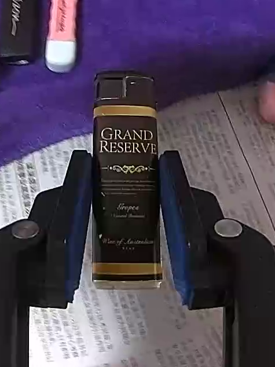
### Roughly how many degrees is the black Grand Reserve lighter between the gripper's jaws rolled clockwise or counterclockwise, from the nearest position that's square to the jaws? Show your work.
Ends: upper (127,72); lower (126,288)
Axis, lower to upper (right, down, forward): x=-0.01, y=-0.99, z=0.16
Fingers: x=-0.04, y=-0.55, z=0.83
Result: 1° CW

